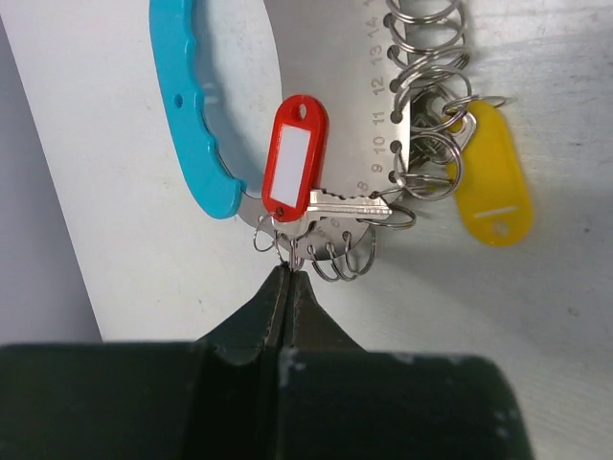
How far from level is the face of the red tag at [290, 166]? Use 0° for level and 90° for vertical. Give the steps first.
Normal (right, down, forward): (-0.59, 0.16, -0.79)
Up: (-0.59, 0.33, -0.74)
Result: 10°.
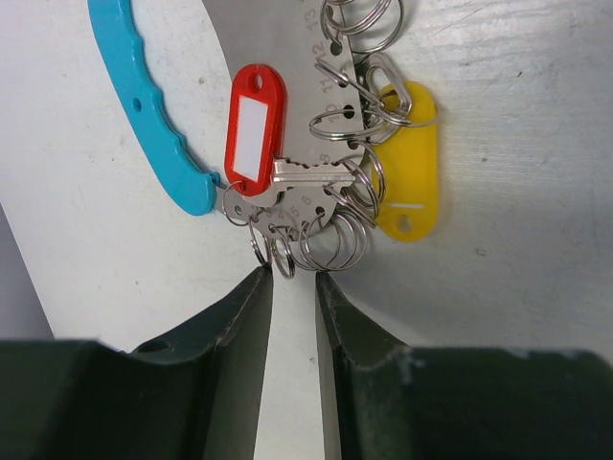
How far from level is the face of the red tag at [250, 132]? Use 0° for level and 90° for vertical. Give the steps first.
Normal (right, down, forward): (-0.57, 0.29, -0.77)
Up: (-0.54, 0.35, -0.76)
Result: 4°.
